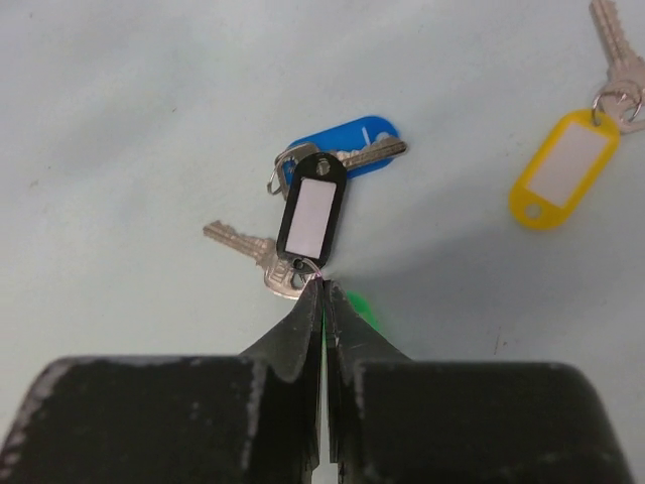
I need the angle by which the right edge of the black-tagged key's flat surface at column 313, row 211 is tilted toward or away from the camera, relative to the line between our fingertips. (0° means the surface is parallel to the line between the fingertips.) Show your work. Normal (right, down, forward): (-0.15, -0.02, -0.99)
Line between the fingertips: (1.00, -0.01, -0.02)
Result: 8 degrees toward the camera.
